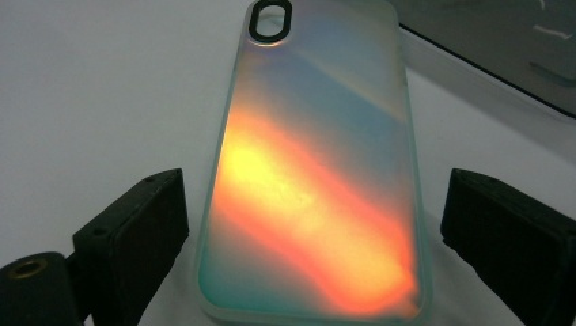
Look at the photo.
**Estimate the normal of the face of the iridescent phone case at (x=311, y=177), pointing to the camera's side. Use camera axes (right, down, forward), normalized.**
[0.00, -0.42, -0.91]

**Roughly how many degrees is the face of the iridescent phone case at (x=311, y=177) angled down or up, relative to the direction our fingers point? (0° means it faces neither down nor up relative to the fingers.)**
43° up.

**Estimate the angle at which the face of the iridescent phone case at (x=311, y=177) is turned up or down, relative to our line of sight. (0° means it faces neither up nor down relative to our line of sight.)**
22° up.

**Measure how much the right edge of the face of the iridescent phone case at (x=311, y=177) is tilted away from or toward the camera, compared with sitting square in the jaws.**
0°.

